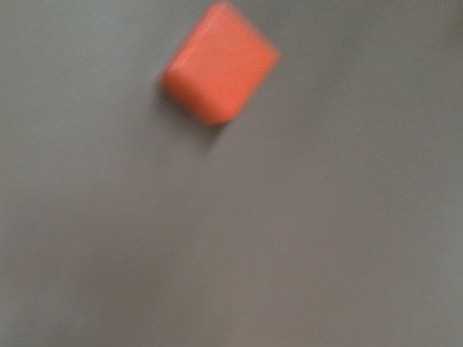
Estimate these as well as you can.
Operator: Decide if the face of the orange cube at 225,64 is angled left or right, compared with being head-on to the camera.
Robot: right
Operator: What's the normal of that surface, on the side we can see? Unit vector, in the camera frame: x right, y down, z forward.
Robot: (0.26, 0.01, -0.97)
